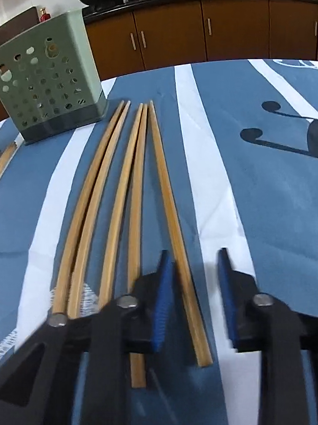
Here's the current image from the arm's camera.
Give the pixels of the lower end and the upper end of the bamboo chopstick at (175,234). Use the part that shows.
(206,365) and (150,101)
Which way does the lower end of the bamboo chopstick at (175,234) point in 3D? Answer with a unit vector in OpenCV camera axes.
x=0.13, y=0.77, z=-0.62
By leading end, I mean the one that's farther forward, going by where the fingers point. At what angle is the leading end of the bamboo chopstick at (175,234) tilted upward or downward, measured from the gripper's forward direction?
Upward by 35 degrees
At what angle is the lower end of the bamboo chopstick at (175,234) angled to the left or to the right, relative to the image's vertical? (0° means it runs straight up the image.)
To the right by 12 degrees
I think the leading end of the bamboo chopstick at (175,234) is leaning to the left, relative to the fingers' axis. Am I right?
Yes
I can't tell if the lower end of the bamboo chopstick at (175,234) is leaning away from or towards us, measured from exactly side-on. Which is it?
Towards us
